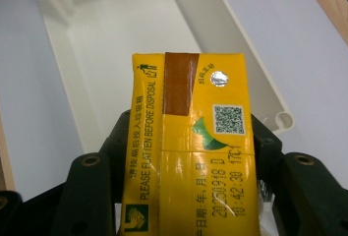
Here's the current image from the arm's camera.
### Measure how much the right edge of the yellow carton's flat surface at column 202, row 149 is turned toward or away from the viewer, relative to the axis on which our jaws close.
Toward the viewer by 1 degree.

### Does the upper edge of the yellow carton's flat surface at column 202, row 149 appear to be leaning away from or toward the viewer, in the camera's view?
Away from the viewer.

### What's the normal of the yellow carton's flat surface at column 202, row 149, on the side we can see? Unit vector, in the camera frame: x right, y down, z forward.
x=0.00, y=-0.34, z=-0.94

